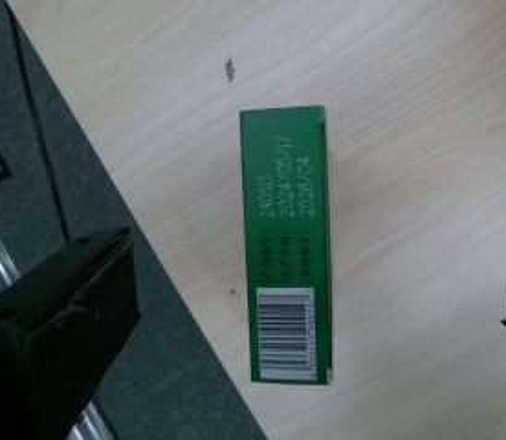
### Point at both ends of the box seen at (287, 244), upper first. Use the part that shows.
(278, 108) and (297, 385)

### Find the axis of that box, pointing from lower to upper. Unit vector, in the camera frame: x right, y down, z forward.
[-0.07, -0.99, -0.07]

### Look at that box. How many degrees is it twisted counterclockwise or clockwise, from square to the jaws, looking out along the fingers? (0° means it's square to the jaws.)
Counterclockwise by 4 deg

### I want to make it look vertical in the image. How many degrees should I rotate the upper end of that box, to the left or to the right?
Turn it to the right by 4 deg

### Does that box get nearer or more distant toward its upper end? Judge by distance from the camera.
Nearer

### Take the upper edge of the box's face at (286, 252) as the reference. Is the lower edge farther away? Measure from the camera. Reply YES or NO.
YES

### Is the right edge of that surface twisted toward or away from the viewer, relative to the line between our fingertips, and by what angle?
Toward the viewer by 7 deg

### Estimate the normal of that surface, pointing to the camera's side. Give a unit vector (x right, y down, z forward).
[-0.21, 0.09, -0.97]

